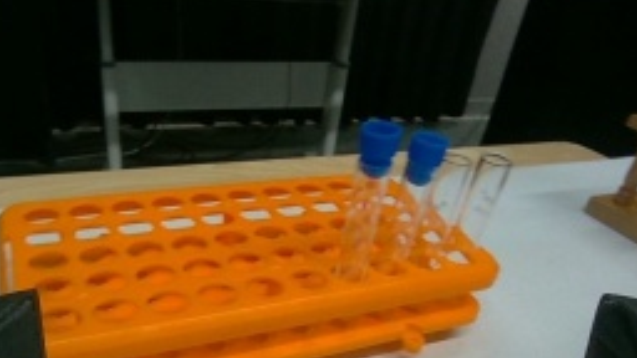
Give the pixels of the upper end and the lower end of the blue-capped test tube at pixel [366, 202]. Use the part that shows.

[382, 121] and [350, 280]

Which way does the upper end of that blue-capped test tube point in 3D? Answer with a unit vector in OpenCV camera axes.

x=0.10, y=-0.85, z=-0.51

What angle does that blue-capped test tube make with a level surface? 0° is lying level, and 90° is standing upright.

83 degrees

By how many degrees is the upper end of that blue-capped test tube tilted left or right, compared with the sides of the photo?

12 degrees right

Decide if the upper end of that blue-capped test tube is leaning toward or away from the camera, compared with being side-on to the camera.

toward

